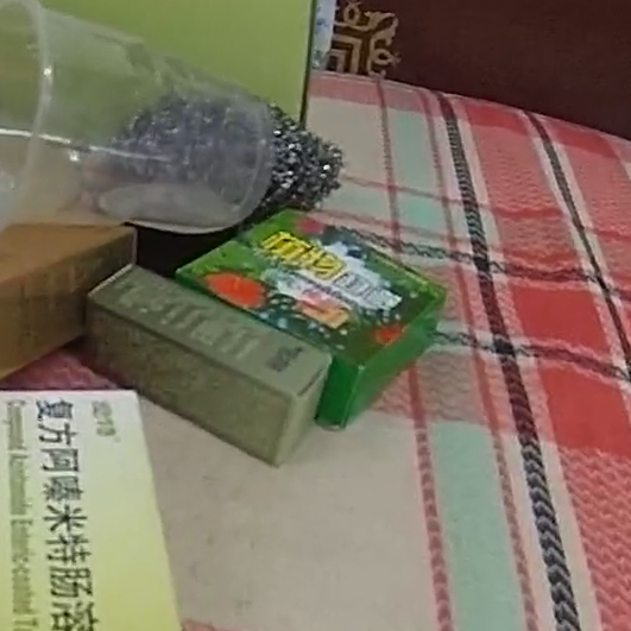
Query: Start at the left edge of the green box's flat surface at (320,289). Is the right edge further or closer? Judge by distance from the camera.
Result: further
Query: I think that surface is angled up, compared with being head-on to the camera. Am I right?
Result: yes
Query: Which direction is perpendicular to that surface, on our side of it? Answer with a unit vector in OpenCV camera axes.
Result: x=0.23, y=-0.82, z=-0.52
